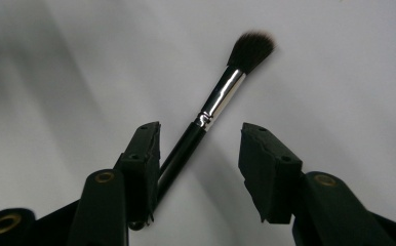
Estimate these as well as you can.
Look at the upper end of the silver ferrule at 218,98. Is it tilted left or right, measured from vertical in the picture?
Right.

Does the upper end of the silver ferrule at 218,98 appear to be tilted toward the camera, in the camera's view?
No.

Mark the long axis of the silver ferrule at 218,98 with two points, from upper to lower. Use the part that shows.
238,69 and 200,127

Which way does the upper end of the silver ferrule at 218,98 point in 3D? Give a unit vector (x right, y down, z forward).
(0.54, -0.83, 0.15)

